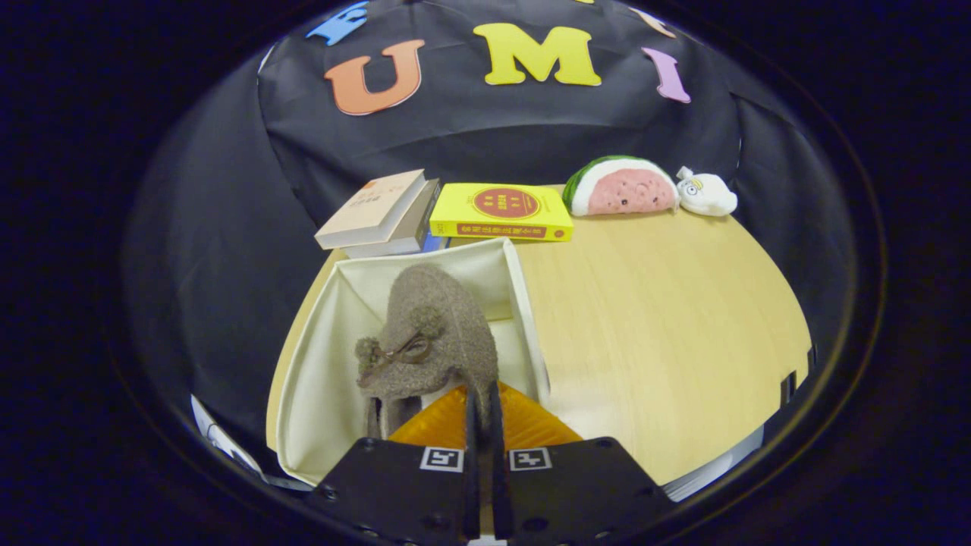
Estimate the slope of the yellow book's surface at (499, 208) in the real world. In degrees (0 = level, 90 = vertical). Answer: 10 degrees
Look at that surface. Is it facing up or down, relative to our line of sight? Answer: up
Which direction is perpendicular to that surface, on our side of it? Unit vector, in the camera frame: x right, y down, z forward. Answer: [0.01, -0.64, -0.77]
